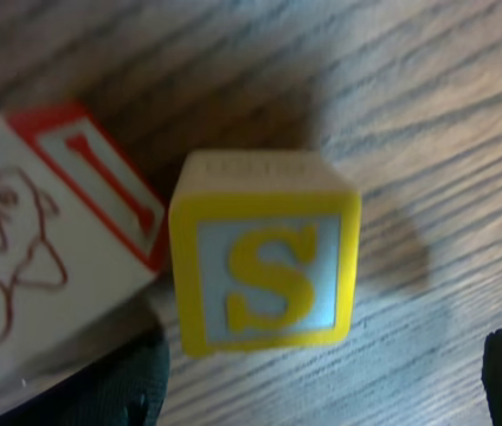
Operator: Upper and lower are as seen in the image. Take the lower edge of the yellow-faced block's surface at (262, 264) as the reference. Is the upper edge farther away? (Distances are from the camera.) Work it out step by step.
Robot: Normal (right, down, forward): [0.07, 0.34, -0.94]
Result: no
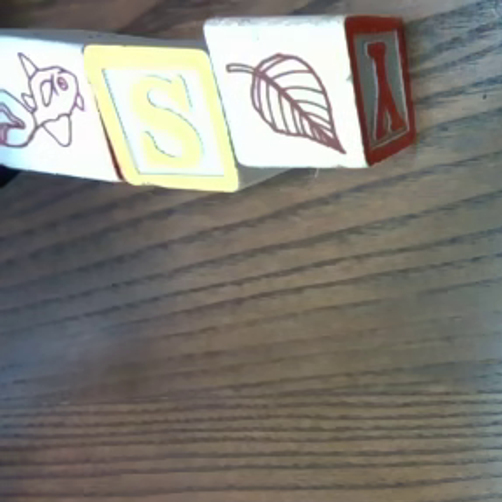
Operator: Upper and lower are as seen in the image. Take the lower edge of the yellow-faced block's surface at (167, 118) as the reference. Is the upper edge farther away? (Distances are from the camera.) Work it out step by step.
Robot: Normal (right, down, forward): [-0.53, 0.44, -0.73]
Result: no
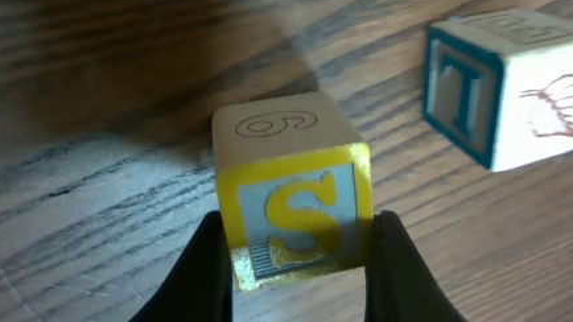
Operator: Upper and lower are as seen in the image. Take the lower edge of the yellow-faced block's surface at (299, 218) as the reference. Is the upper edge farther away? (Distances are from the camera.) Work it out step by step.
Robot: Normal (right, down, forward): [0.15, 0.43, -0.89]
Result: no
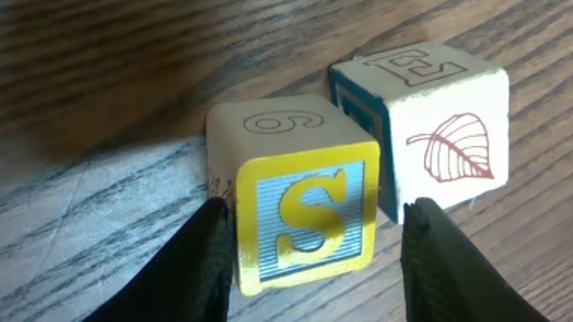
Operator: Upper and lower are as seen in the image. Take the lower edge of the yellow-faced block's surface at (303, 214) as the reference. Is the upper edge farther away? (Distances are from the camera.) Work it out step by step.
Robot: Normal (right, down, forward): [0.24, 0.37, -0.90]
Result: no
